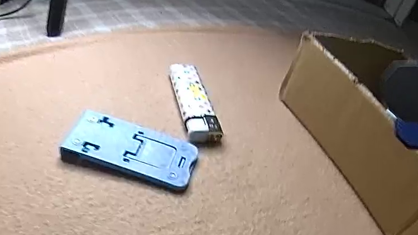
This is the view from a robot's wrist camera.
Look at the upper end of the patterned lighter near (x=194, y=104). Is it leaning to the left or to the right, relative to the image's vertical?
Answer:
Left
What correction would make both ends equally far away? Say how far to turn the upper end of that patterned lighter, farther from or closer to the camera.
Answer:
Turn it 50° closer to the camera
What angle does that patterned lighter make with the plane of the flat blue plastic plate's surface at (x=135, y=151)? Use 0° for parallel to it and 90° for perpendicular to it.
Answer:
2°
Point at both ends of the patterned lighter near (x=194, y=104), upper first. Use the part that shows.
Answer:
(x=179, y=62) and (x=208, y=147)
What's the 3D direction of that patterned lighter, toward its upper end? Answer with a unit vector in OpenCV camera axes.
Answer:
(-0.22, -0.65, 0.72)
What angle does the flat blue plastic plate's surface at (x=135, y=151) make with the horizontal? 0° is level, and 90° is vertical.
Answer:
4°
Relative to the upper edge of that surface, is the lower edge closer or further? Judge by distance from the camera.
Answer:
Closer
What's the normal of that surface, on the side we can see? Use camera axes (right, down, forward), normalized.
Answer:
(0.29, -0.73, -0.62)
